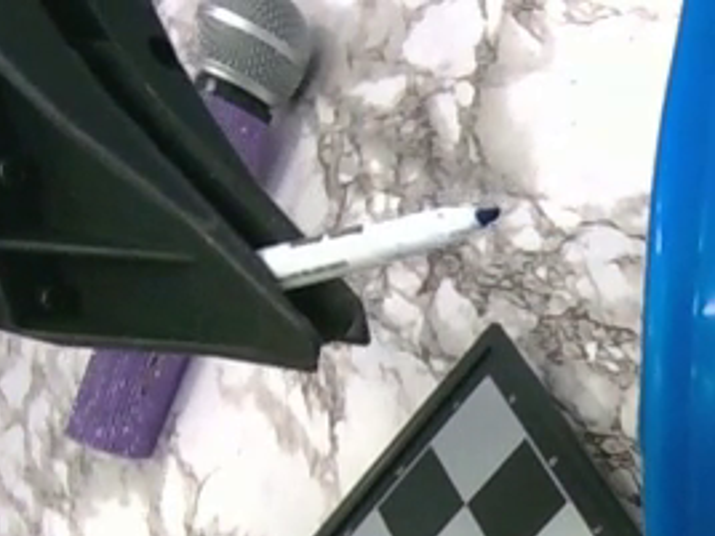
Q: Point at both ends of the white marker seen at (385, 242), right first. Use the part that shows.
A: (498, 213) and (268, 274)
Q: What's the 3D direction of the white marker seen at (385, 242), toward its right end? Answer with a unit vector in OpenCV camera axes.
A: [0.75, -0.24, -0.62]
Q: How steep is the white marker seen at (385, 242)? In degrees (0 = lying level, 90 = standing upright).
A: 8 degrees
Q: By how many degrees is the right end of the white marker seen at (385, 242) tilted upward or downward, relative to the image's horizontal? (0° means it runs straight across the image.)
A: 15 degrees up
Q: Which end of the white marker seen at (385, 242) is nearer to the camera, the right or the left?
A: right
